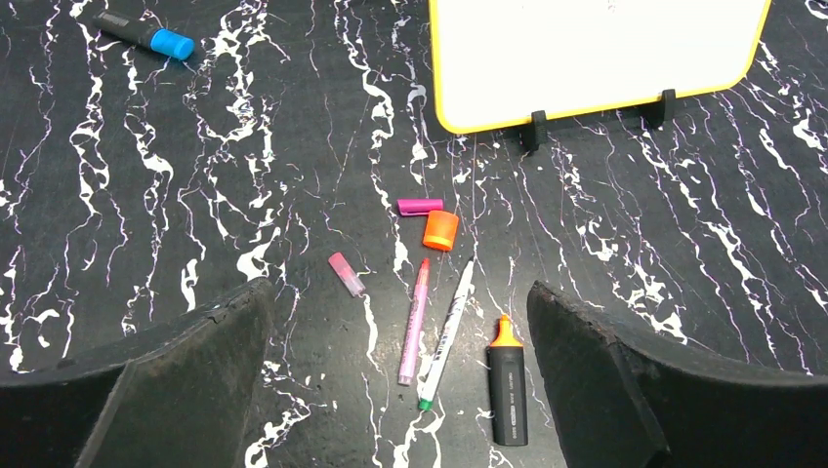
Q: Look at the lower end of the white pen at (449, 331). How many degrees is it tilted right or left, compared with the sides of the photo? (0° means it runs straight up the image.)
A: Left by 18 degrees
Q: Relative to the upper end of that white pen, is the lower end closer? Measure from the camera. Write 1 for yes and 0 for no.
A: 1
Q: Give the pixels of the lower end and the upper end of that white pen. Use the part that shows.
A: (423, 410) and (473, 257)
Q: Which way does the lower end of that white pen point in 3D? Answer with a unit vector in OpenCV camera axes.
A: [-0.34, 0.84, -0.43]
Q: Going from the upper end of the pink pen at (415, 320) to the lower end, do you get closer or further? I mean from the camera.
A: Closer
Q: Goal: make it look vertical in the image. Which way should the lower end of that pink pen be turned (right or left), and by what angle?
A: Turn it right by 9 degrees
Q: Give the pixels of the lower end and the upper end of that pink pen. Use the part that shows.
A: (405, 385) and (426, 258)
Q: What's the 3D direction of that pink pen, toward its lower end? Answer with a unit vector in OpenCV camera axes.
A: [-0.16, 0.91, -0.39]
